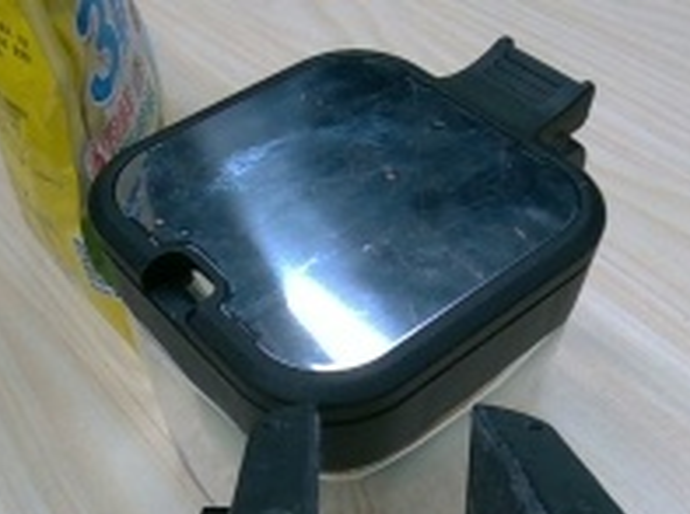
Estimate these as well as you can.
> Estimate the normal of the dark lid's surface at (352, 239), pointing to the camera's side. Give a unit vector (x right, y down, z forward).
(-0.01, -0.70, -0.72)
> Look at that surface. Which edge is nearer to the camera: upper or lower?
The lower edge.
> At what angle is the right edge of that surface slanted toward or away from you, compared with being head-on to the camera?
0°.
